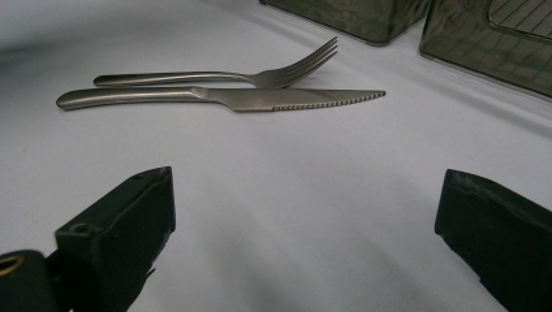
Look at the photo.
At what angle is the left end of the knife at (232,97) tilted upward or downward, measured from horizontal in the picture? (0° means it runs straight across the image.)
up by 1°
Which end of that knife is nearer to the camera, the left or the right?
right
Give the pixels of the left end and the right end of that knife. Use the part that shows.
(55,93) and (383,101)
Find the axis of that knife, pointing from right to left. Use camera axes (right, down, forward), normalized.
x=-0.98, y=-0.06, z=0.17
